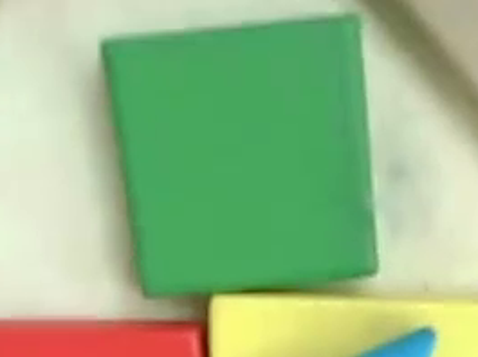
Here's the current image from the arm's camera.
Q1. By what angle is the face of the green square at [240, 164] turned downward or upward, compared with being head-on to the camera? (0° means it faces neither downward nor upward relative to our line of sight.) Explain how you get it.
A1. Normal (right, down, forward): [-0.10, 0.02, -0.99]
Result: Down by 1°.

